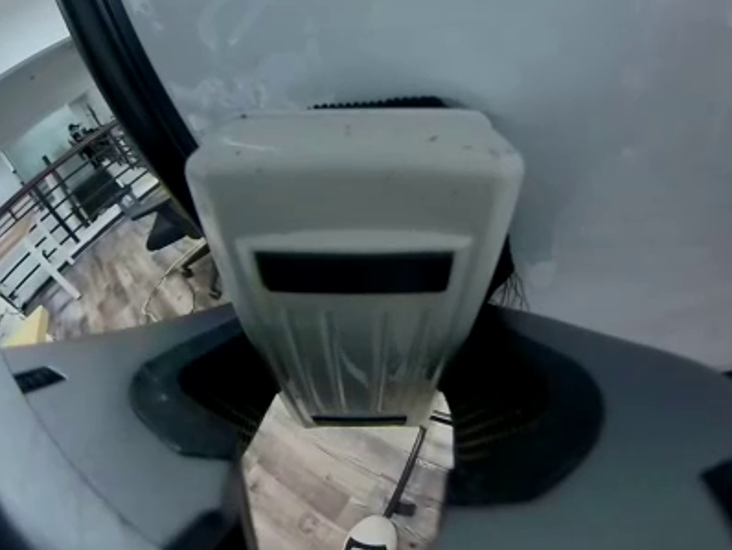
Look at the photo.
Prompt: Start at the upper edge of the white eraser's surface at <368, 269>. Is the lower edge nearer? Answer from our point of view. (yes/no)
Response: No

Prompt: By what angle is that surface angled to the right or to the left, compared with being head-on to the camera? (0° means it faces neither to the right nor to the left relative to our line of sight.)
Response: To the right by 2 deg

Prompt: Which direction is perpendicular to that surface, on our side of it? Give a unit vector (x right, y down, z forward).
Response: x=0.02, y=0.69, z=-0.72

